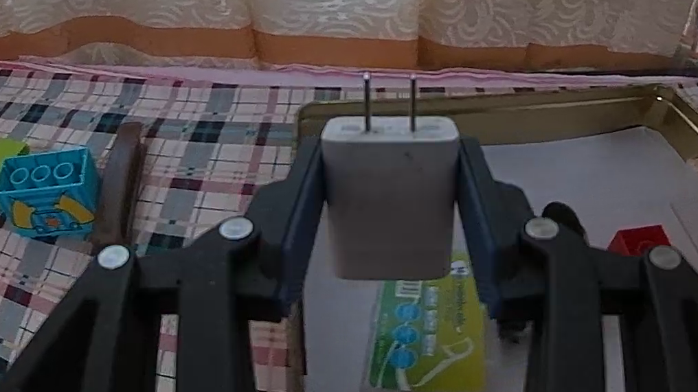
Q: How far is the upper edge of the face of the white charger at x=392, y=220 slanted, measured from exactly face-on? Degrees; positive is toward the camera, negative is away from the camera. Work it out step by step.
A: Normal (right, down, forward): x=-0.15, y=0.51, z=-0.85
Result: 34
